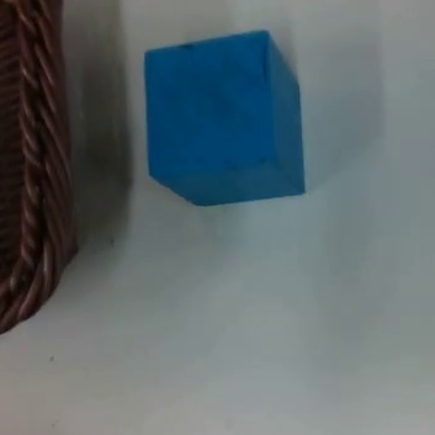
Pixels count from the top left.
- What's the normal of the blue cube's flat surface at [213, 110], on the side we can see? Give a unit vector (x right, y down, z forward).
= x=-0.31, y=-0.24, z=-0.92
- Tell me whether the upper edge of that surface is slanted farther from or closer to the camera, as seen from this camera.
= Farther from the camera
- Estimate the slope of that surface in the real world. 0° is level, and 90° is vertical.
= 1°
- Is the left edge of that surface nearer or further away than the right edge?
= Further away
